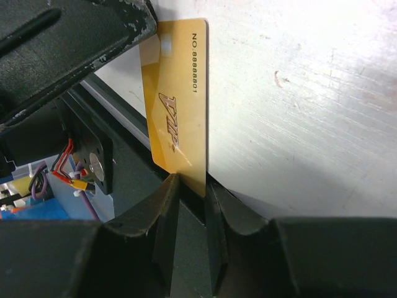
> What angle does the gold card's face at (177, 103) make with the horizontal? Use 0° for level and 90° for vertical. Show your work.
Normal (right, down, forward): [-0.73, 0.33, -0.60]
Up: [-0.73, 0.30, -0.62]
Result: 2°.
